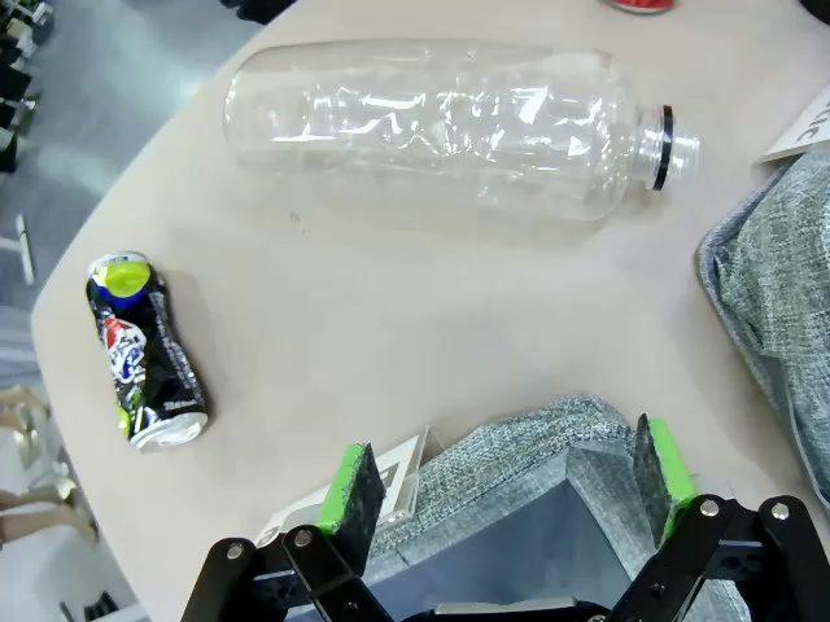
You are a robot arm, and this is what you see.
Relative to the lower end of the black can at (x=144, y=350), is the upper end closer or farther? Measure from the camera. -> Farther
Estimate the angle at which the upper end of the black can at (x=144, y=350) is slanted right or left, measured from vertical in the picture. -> Left by 17°
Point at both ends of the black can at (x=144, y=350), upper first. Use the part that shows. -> (x=118, y=252) and (x=178, y=445)
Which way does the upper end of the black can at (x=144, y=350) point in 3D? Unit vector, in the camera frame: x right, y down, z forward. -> [-0.48, -0.83, 0.28]
